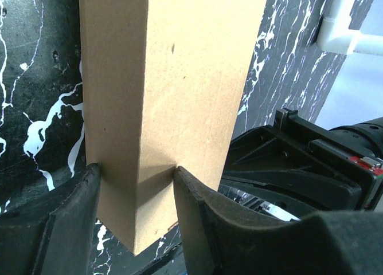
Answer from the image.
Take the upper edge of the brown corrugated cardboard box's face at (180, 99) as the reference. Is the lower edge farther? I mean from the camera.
Yes.
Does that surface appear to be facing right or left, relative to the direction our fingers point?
Right.
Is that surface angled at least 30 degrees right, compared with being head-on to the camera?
Yes.
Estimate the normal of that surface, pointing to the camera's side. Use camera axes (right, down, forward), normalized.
(0.78, 0.39, -0.49)
